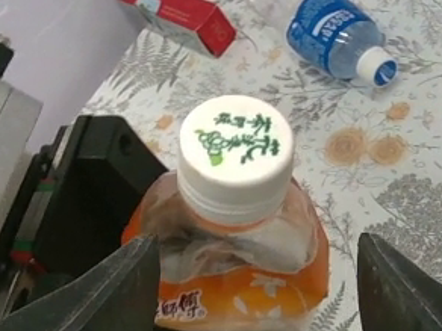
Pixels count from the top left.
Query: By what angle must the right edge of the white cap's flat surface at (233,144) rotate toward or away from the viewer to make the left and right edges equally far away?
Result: 0 degrees
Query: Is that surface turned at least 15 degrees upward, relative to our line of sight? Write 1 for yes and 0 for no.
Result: 1
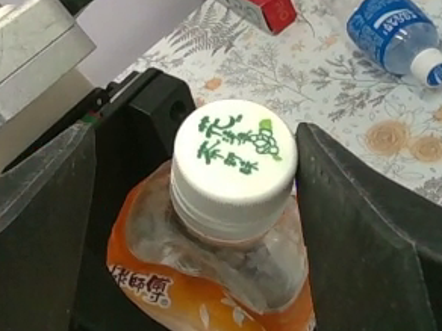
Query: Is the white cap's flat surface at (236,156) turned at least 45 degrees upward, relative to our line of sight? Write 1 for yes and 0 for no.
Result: 0
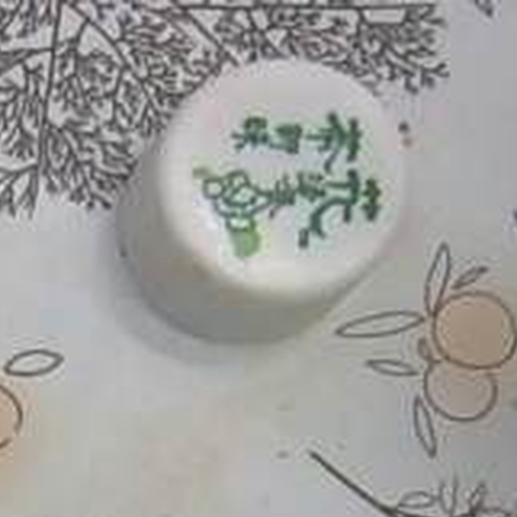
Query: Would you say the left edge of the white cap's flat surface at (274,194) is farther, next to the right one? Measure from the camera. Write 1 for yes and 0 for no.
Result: 0
